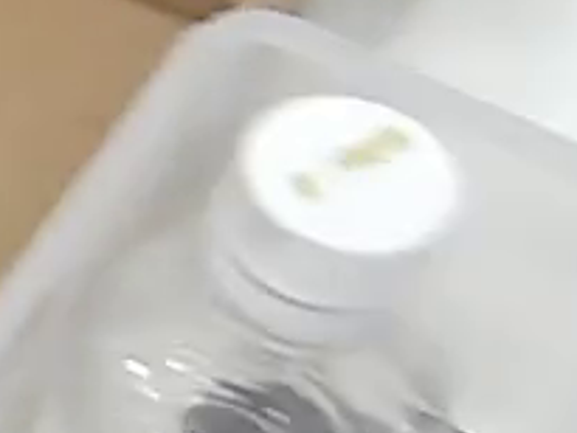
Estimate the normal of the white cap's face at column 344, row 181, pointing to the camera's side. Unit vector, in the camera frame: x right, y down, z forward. (0.28, -0.60, -0.75)
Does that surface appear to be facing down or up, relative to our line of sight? up
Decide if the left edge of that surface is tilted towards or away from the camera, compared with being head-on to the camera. towards the camera
